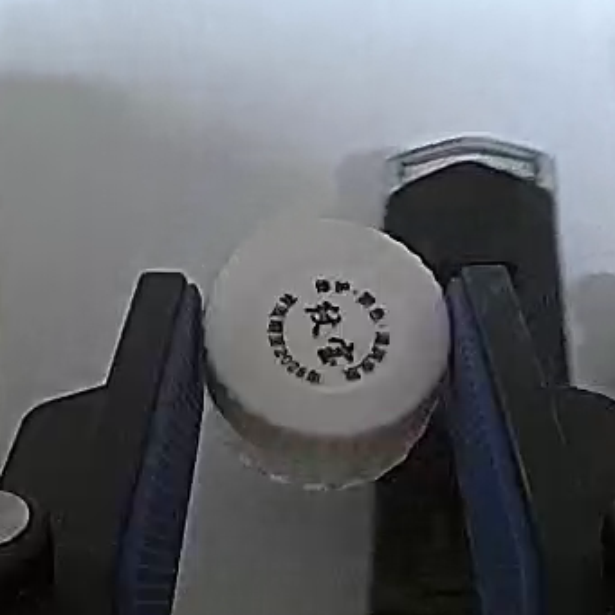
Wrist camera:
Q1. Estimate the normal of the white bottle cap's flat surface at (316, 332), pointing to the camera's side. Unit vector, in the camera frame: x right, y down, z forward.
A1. (0.02, -0.41, -0.91)

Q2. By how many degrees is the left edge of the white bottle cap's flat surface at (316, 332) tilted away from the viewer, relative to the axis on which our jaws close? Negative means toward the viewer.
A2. -1

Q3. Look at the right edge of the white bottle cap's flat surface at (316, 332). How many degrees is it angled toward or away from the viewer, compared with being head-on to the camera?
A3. 2 degrees away

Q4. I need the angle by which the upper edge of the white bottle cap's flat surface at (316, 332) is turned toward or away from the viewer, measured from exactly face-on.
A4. 23 degrees away

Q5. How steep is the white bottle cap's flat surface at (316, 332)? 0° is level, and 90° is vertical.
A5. 6 degrees

